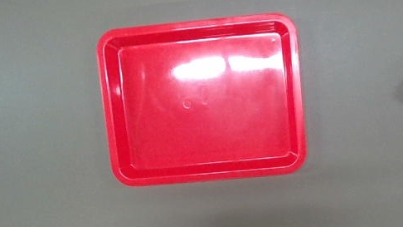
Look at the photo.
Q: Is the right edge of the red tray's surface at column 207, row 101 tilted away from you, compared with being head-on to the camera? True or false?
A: False.
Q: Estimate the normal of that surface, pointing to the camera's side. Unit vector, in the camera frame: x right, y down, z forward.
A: x=-0.17, y=0.02, z=-0.99
